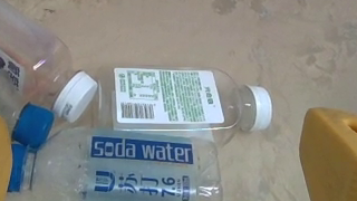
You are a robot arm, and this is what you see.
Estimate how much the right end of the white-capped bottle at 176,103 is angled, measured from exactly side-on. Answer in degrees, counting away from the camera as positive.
19

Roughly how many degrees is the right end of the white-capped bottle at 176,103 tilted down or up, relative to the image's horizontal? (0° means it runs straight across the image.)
Down by 6°

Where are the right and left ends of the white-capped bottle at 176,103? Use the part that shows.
271,113 and 85,93

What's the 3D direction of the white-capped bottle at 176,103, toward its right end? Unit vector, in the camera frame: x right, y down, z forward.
(0.94, 0.09, 0.32)

